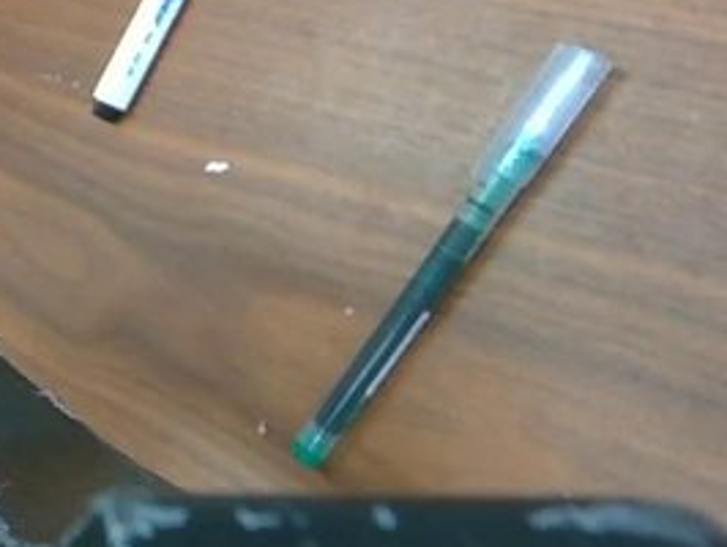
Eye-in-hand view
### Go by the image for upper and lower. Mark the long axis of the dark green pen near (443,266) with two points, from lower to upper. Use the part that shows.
(305,466) and (589,50)

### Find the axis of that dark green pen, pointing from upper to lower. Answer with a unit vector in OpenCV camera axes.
x=-0.53, y=0.84, z=0.14

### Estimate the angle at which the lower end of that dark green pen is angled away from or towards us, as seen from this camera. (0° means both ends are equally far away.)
6° away

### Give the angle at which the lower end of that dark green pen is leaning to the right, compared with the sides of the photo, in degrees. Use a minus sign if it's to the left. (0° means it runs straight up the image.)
-34

